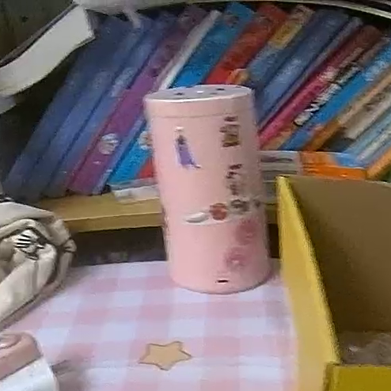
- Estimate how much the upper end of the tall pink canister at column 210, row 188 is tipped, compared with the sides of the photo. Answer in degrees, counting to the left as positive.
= 7
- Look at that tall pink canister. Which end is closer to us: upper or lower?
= The upper end
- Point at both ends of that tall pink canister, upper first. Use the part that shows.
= column 196, row 85 and column 221, row 293
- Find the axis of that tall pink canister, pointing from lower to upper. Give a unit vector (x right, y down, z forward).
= [-0.10, -0.95, -0.31]
